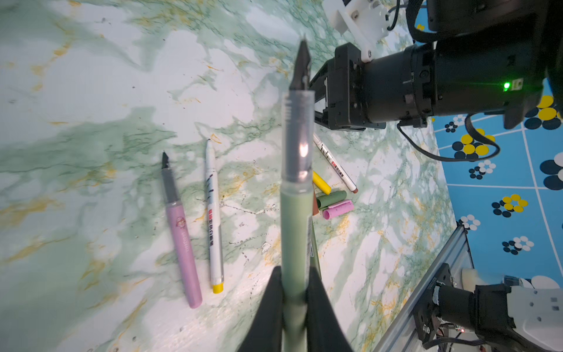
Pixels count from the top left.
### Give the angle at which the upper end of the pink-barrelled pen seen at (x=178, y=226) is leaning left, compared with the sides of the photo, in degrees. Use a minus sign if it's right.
13

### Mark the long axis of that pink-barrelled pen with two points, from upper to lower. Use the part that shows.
(x=162, y=152) and (x=196, y=307)

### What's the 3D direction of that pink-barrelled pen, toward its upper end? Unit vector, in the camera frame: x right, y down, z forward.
x=-0.25, y=-0.97, z=-0.01

